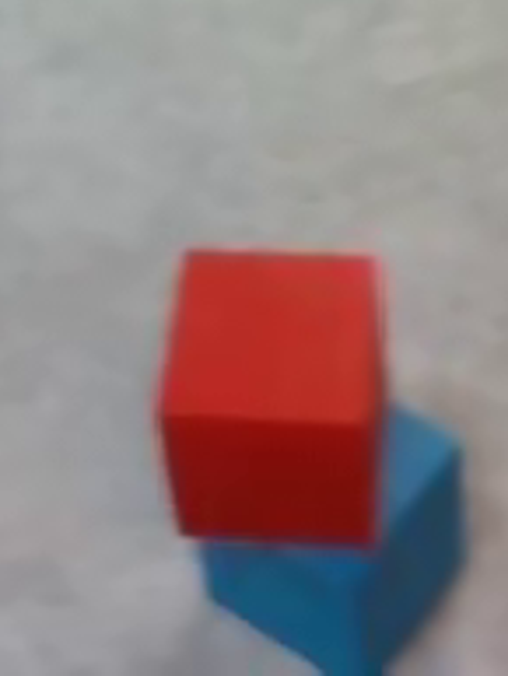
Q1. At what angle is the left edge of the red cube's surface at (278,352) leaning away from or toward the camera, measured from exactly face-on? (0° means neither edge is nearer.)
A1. away by 8°

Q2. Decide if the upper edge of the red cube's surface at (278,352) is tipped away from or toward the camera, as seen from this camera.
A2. away

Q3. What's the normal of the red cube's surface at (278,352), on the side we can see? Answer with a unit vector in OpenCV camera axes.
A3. (-0.11, -0.60, -0.79)

